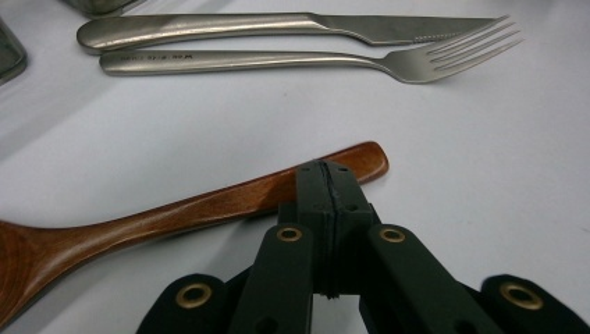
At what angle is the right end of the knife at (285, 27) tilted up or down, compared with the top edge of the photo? 1 degree down
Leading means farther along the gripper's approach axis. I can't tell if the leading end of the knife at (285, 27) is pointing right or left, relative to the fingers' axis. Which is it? Right
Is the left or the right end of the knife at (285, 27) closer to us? Left
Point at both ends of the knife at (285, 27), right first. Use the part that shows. (489, 30) and (74, 26)
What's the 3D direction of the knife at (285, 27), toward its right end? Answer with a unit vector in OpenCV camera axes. (0.97, -0.10, 0.23)
